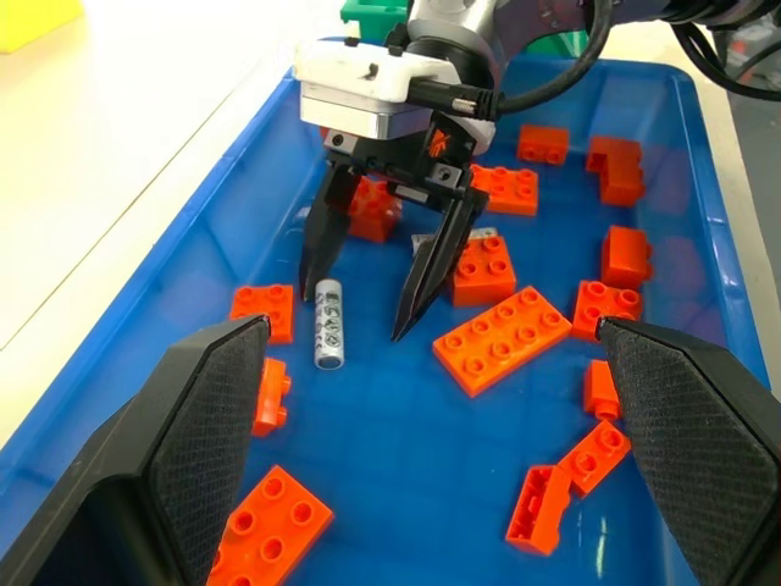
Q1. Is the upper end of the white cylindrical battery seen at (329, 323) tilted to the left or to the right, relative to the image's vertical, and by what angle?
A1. 1 degree left.

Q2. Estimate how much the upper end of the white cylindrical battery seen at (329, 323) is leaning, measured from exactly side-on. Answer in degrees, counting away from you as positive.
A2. 33

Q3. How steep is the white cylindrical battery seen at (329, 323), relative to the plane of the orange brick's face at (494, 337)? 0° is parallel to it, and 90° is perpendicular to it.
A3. 0 degrees.

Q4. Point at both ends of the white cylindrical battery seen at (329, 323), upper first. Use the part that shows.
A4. (328, 278) and (329, 369)

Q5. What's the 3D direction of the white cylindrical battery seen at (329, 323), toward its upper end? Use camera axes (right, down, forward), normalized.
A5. (-0.09, -0.81, 0.58)

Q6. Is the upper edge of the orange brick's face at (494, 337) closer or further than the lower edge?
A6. Further.

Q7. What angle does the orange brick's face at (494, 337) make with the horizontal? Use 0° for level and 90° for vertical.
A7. 2 degrees.

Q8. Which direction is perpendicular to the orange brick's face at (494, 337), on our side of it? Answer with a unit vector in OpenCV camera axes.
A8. (-0.05, -0.58, -0.81)

